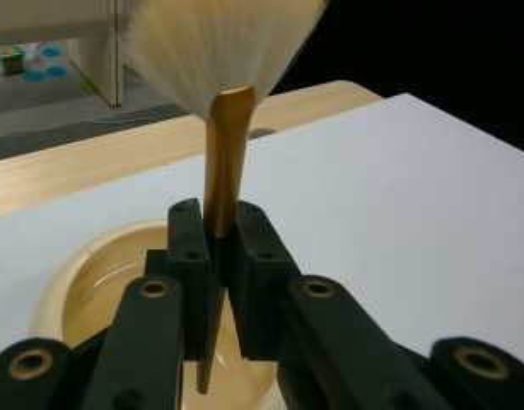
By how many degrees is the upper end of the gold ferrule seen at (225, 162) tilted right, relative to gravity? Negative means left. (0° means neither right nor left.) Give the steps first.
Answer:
Ends: upper (232, 84); lower (219, 237)
Axis, lower to upper (right, down, forward): [0.13, -0.82, -0.56]
Up: [0.24, -0.72, -0.65]
Result: -7
